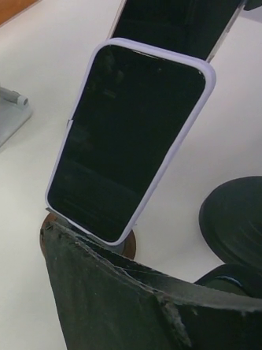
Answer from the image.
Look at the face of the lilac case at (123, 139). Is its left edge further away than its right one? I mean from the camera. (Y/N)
Y
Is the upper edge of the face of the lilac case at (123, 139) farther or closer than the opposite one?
closer
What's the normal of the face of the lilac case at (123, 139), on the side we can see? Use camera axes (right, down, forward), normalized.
[-0.35, 0.36, -0.86]
